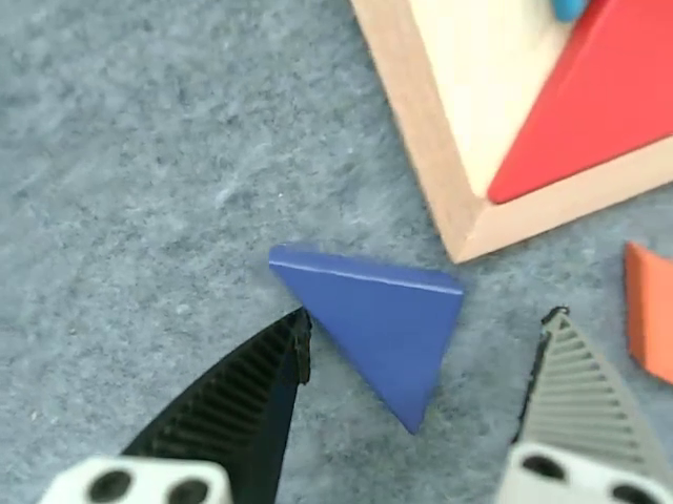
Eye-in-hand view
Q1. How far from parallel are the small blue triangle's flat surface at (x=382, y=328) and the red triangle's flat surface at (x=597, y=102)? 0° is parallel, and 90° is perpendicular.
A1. 6°

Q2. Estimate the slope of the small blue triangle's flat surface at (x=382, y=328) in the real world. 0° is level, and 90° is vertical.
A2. 5°

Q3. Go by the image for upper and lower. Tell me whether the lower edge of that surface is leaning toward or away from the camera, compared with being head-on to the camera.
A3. away from the camera

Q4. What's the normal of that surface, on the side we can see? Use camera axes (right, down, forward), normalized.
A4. x=-0.11, y=0.42, z=-0.90

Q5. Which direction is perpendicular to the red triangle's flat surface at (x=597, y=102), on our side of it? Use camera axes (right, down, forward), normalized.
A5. x=-0.01, y=0.42, z=-0.91

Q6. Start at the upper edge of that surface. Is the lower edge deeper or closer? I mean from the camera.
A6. deeper

